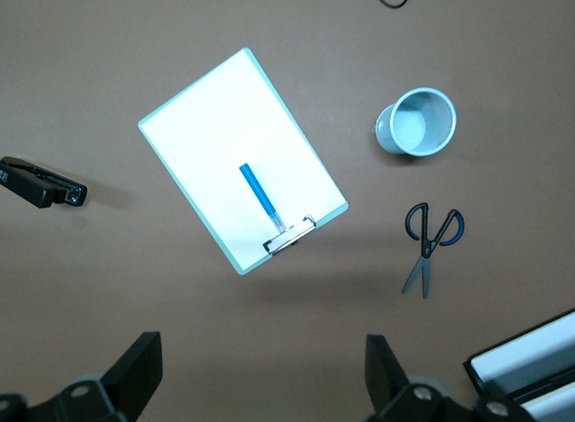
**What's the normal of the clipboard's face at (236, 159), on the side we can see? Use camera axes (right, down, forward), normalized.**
[-0.04, 0.11, -0.99]

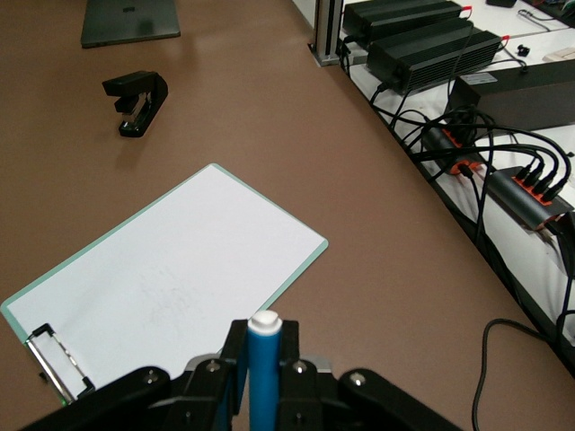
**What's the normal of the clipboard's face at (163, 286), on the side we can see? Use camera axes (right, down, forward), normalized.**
[0.01, -0.64, -0.77]

